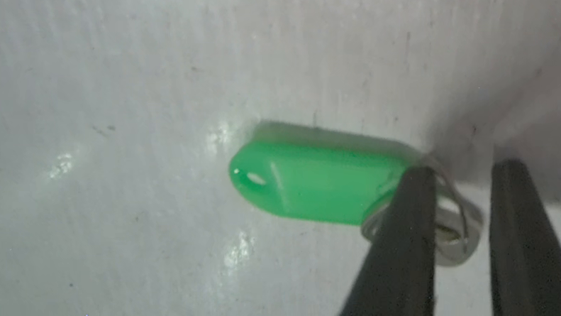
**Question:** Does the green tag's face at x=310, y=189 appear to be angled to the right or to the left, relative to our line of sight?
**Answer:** Left.

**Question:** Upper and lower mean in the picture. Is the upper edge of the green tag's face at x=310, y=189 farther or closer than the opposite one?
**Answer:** Closer.

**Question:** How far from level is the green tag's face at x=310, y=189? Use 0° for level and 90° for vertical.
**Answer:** 6°.

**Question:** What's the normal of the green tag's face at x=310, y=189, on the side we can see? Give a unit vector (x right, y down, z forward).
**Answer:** x=-0.43, y=0.67, z=-0.61

